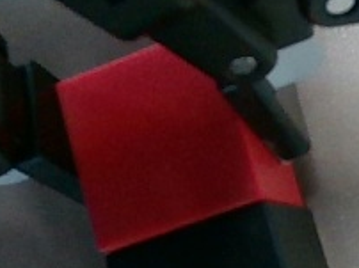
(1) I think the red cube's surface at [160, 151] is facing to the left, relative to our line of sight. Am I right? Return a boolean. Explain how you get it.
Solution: Normal (right, down, forward): x=-0.29, y=-0.14, z=-0.95
Result: true
